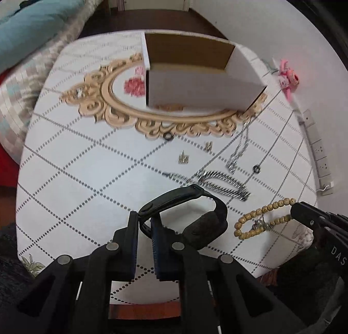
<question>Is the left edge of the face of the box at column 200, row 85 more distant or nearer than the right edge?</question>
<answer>Nearer</answer>
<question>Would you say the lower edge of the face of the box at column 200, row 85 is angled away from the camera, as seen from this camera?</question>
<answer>Yes</answer>
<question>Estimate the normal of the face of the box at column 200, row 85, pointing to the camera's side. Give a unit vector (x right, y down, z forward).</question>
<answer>x=0.10, y=0.96, z=-0.27</answer>
